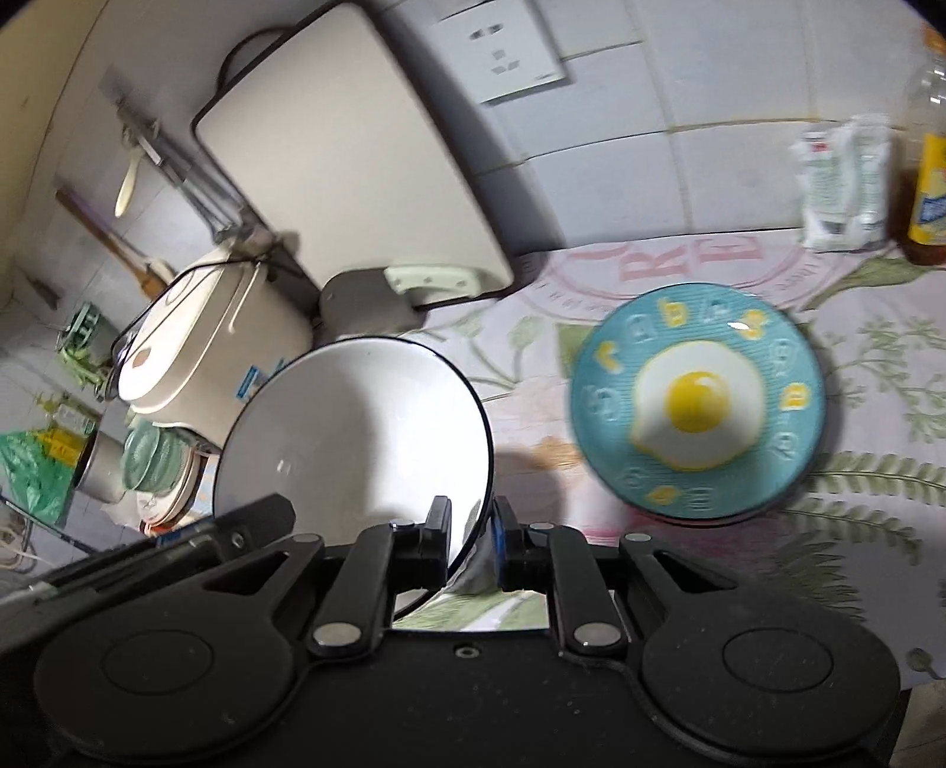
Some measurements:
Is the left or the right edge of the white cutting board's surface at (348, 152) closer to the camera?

the right edge

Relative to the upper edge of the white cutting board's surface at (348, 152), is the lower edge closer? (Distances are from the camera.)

no

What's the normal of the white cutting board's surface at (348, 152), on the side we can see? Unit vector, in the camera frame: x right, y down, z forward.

(-0.26, 0.78, -0.56)

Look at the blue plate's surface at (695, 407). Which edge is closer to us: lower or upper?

the lower edge

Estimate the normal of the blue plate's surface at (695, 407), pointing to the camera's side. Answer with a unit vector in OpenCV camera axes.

(-0.45, -0.51, -0.73)

